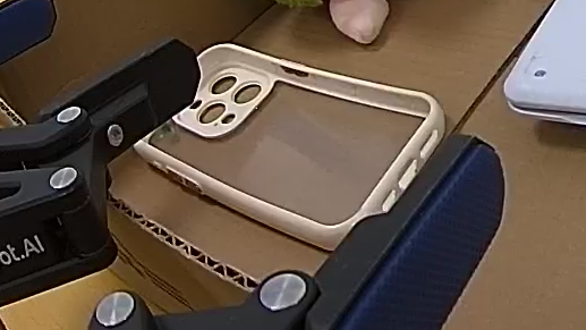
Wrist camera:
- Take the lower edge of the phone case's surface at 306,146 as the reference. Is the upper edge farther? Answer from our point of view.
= yes
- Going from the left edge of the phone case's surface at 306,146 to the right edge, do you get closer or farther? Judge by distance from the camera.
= closer
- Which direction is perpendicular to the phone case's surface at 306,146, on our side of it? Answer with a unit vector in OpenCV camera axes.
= x=-0.39, y=-0.71, z=-0.59
